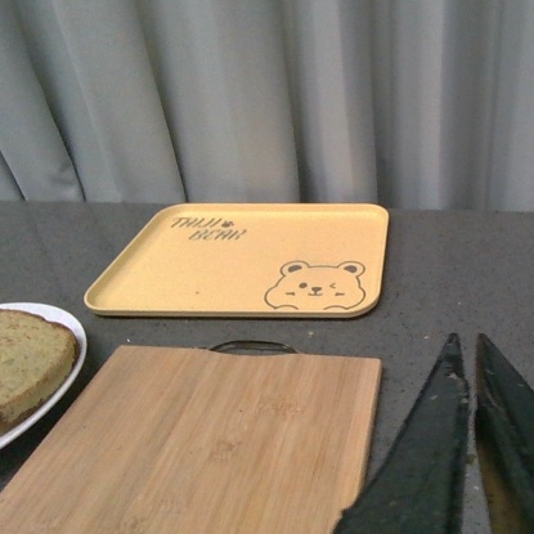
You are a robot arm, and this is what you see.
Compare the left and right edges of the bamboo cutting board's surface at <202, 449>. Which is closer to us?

right

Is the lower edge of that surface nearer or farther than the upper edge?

nearer

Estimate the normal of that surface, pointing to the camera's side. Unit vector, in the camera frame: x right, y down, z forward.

x=-0.20, y=-0.82, z=-0.54

